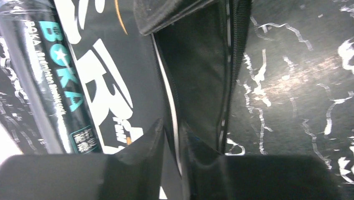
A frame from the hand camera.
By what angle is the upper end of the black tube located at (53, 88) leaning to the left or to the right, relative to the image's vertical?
left by 20 degrees

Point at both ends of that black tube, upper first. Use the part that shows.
(21, 0) and (79, 160)

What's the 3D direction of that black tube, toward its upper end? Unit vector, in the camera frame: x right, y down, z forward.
(-0.20, -0.96, -0.21)

